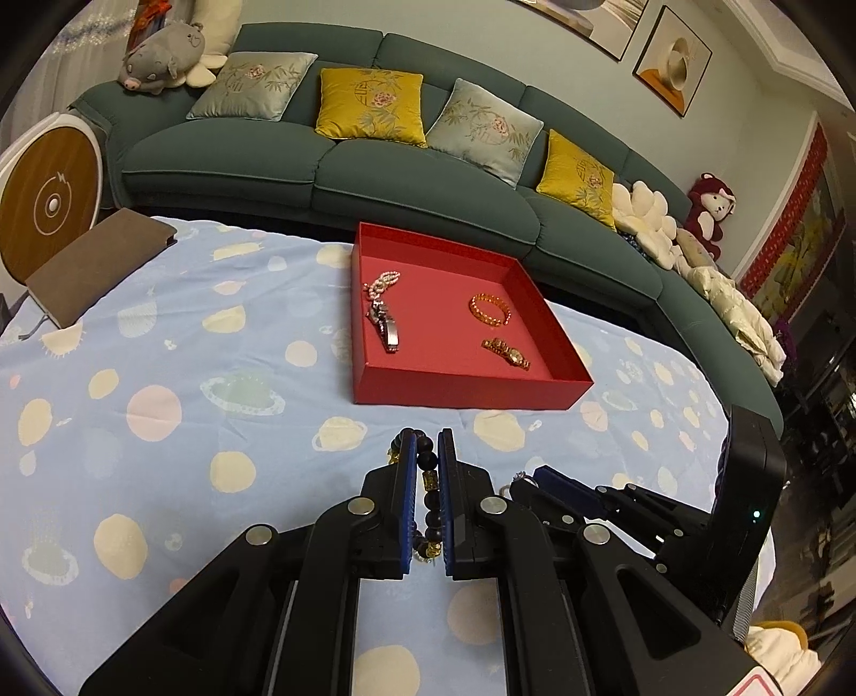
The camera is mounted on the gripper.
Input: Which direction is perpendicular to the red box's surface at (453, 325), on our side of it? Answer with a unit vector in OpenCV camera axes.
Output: [0.33, -0.67, -0.66]
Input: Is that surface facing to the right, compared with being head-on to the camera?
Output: Yes
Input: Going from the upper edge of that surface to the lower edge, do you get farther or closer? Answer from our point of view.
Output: Closer
